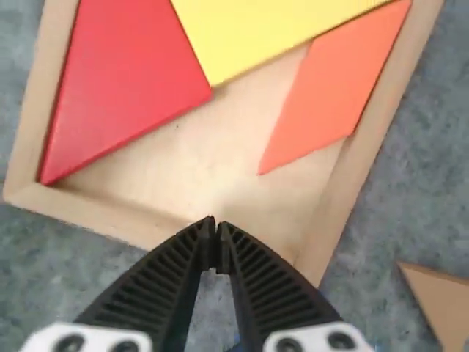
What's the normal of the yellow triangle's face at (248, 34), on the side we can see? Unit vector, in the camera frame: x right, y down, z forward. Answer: [0.04, 0.18, -0.98]
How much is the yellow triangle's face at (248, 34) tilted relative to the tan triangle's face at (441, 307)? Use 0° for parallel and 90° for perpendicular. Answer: 9 deg
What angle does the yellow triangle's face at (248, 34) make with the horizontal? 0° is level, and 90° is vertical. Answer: 2 deg
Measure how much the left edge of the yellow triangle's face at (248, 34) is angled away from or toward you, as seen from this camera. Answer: toward by 5 deg
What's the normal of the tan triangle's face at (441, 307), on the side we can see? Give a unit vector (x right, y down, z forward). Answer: [-0.10, 0.15, -0.98]
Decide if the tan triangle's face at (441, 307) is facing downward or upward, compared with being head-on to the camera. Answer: down
